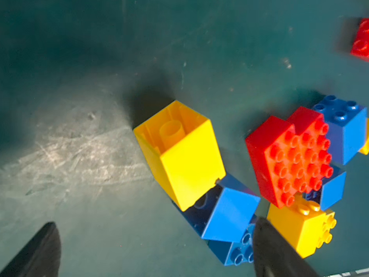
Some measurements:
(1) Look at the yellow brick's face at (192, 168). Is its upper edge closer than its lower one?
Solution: Yes
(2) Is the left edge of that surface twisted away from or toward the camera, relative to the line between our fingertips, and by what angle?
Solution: Toward by 27 deg
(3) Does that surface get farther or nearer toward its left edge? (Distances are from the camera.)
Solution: Nearer
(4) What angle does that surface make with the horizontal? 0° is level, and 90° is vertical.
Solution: 2 deg
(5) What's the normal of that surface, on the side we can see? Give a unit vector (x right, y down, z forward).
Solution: (0.55, 0.41, -0.73)
